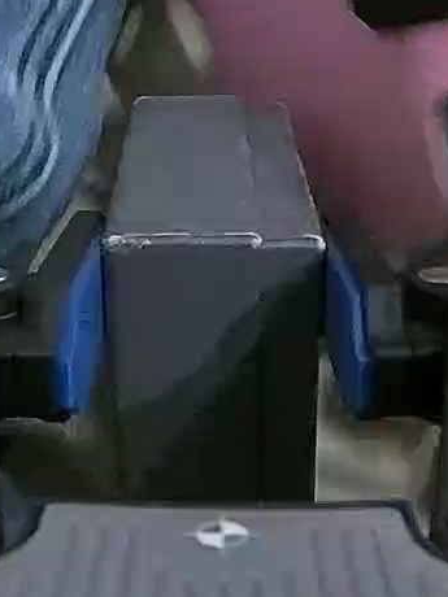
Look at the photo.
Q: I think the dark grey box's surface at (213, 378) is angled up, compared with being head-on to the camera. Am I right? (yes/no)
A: No
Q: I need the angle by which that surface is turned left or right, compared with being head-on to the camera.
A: 0°
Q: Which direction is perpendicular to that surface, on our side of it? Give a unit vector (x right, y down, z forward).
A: (0.01, 0.42, -0.91)
